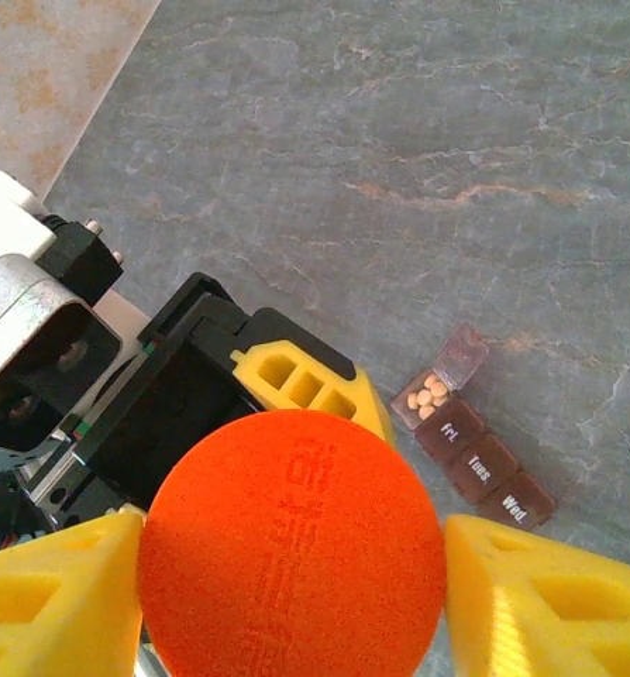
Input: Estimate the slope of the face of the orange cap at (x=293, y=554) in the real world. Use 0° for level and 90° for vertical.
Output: 34 degrees
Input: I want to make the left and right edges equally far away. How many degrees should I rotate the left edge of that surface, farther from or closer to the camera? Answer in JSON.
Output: {"turn": "farther", "degrees": 3}
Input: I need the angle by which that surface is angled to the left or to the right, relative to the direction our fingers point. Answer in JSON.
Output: {"direction": "right", "degrees": 5}
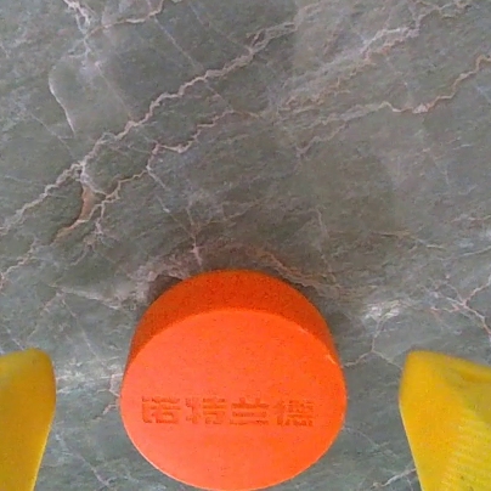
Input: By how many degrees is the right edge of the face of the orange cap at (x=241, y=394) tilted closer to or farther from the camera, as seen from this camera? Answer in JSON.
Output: {"direction": "farther", "degrees": 1}
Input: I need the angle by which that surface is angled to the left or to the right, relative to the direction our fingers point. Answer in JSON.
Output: {"direction": "left", "degrees": 1}
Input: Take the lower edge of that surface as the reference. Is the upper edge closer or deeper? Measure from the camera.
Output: Closer
